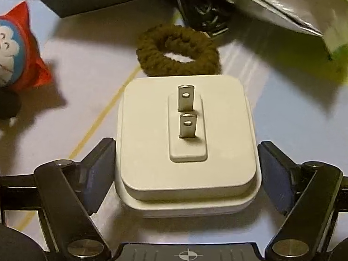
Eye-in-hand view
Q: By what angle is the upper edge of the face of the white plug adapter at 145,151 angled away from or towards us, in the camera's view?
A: 26 deg away from us
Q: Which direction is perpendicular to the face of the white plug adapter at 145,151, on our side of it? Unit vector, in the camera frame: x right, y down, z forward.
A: x=-0.03, y=-0.48, z=-0.88
